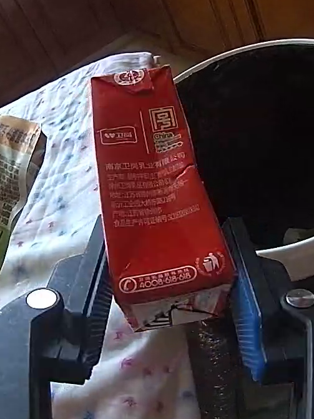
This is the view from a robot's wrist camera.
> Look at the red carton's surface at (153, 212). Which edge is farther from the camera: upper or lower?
The upper edge.
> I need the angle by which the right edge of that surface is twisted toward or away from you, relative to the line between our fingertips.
Toward me by 4°.
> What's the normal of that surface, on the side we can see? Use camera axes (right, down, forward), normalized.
(-0.08, -0.50, -0.86)
